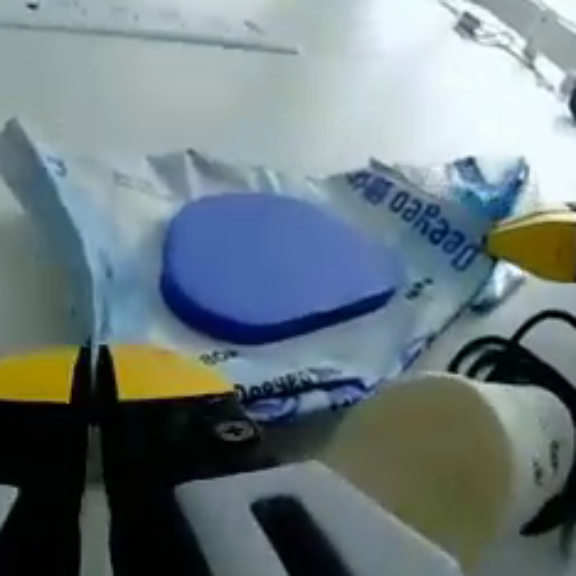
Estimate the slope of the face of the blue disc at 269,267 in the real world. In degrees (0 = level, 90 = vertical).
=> 4°
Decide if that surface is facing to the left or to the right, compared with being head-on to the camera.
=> right
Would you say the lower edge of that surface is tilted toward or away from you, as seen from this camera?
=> toward
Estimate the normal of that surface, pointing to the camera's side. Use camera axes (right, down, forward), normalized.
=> (0.42, -0.63, -0.65)
